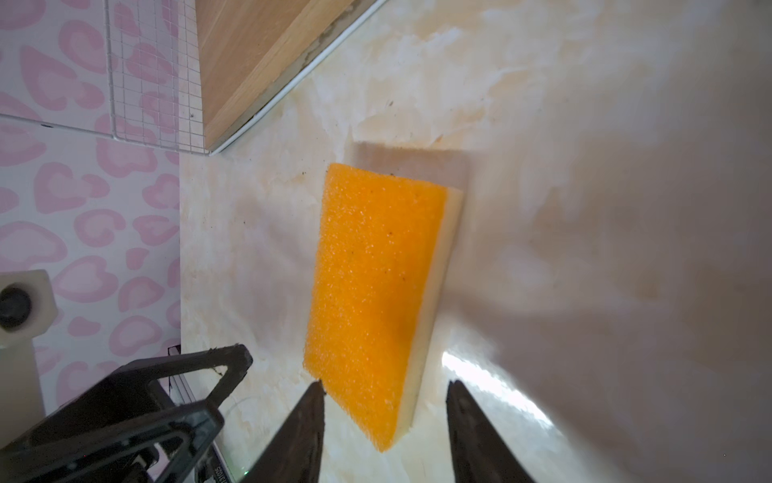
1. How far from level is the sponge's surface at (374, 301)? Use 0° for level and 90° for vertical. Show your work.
Normal (right, down, forward): [-0.64, 0.04, -0.76]
Up: [-0.66, 0.05, -0.75]
Result: 1°
